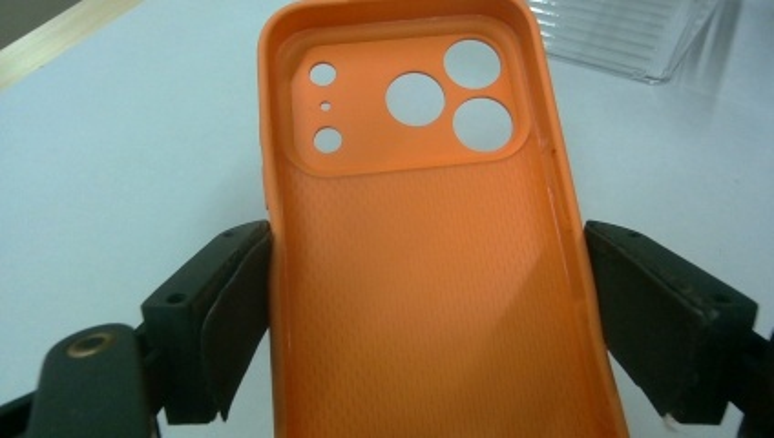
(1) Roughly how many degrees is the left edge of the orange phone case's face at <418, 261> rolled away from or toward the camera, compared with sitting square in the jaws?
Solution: Away by 1 degree
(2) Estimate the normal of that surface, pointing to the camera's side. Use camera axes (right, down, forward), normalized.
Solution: [-0.01, -0.22, -0.98]
